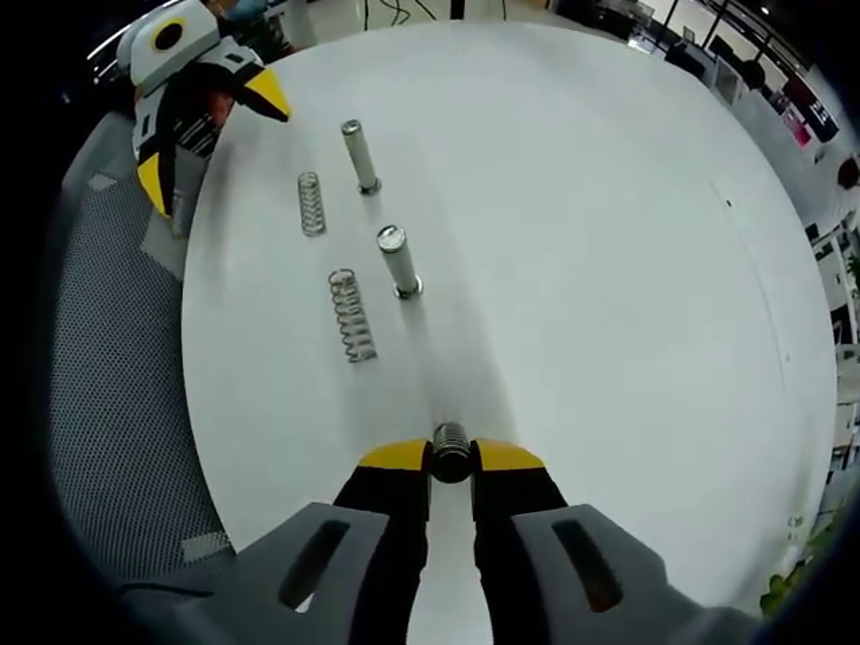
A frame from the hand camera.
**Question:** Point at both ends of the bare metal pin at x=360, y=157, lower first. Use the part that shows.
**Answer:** x=372, y=194 and x=349, y=120

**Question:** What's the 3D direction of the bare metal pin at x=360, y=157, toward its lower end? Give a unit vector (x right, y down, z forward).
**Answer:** (0.04, 0.22, 0.97)

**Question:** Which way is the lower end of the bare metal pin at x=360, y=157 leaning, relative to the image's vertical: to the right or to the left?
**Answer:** Right.

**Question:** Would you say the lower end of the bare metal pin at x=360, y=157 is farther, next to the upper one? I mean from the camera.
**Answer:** Yes.

